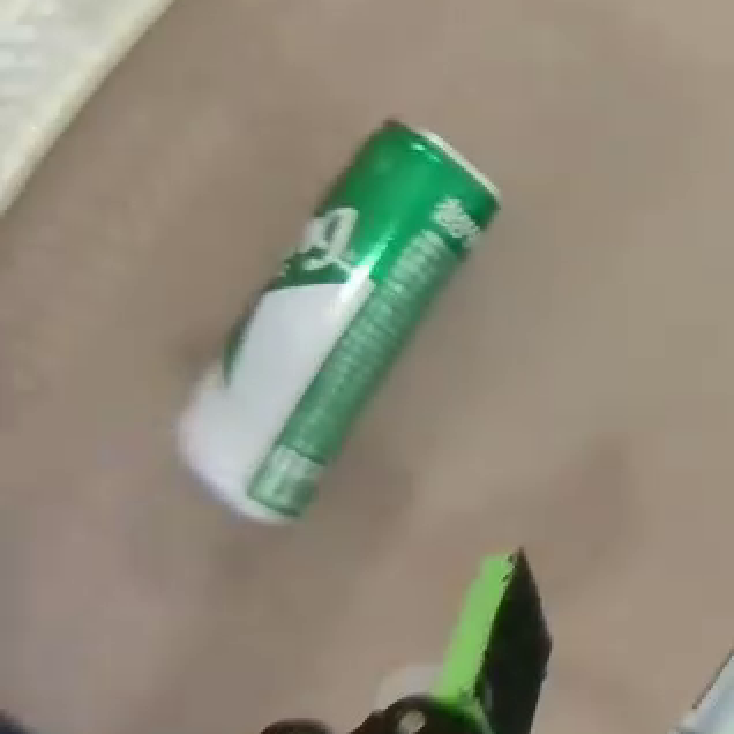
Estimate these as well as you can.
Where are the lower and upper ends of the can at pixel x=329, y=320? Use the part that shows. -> x=225, y=504 and x=446, y=144
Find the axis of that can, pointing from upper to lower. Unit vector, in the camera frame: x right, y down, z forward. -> x=-0.53, y=0.85, z=0.03
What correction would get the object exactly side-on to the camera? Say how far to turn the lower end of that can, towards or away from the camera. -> Turn it 1° towards the camera.
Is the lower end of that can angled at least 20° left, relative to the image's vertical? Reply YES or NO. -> YES
